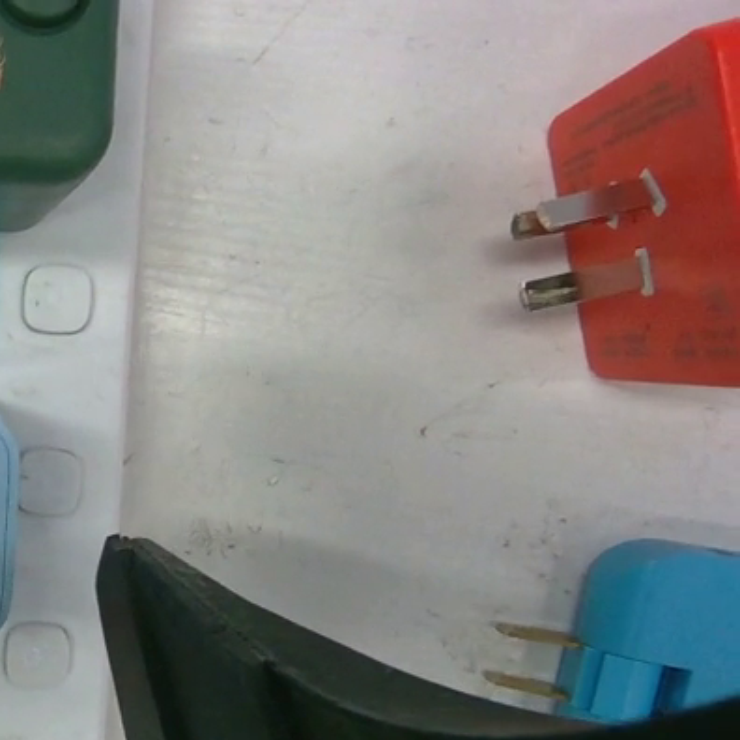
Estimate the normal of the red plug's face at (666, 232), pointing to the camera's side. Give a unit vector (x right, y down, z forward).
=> x=-0.96, y=0.20, z=-0.21
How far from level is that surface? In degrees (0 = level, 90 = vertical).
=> 89 deg.
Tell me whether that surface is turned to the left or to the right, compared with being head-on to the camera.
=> To the left.
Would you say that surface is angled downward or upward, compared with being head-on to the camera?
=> Downward.
